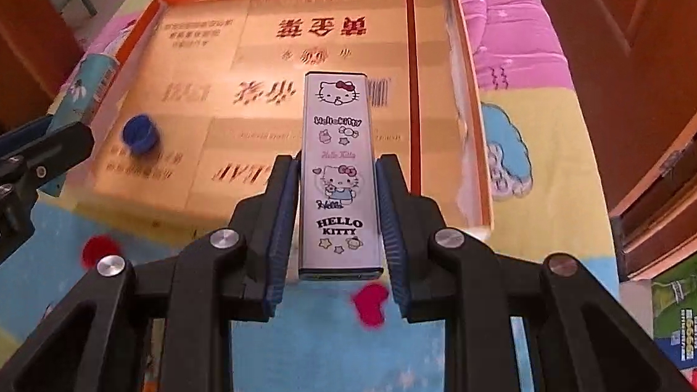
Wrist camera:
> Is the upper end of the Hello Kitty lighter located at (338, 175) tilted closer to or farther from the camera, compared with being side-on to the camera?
farther from the camera
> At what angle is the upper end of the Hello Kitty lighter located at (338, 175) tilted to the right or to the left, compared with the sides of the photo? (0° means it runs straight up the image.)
2 degrees to the left
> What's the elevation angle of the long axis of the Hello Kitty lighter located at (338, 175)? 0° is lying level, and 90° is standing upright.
5 degrees
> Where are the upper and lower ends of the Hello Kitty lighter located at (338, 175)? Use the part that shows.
(334, 70) and (343, 279)
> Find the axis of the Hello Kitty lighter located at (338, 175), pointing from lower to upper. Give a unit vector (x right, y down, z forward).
x=-0.05, y=-0.94, z=0.33
